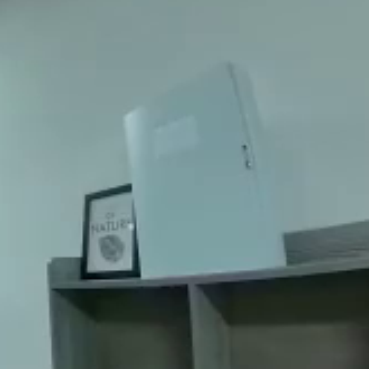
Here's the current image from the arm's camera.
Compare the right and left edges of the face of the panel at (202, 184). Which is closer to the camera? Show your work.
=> Normal (right, down, forward): (-0.56, -0.10, -0.82)
Result: right
